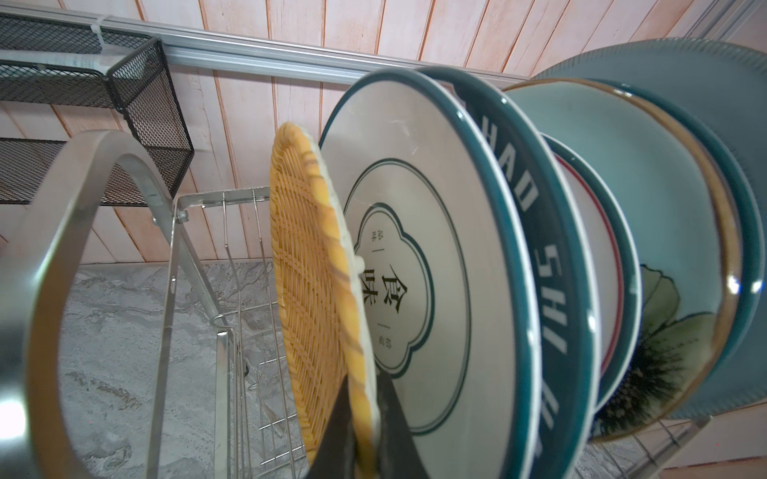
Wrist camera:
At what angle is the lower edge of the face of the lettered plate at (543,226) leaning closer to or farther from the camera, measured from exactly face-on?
farther from the camera by 2°
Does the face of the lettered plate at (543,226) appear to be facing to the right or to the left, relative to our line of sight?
to the left
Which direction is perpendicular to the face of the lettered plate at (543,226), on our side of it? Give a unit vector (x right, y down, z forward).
[-0.86, 0.05, -0.51]
